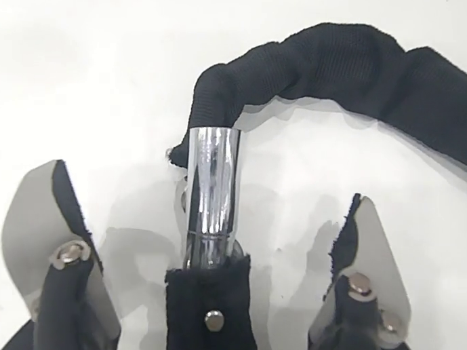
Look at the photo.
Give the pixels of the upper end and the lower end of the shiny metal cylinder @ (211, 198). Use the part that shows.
(214, 127) and (207, 269)
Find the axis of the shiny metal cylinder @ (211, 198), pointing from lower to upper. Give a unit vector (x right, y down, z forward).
(0.05, -1.00, -0.03)
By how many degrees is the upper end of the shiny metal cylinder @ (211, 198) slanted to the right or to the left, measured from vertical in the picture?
Right by 3°
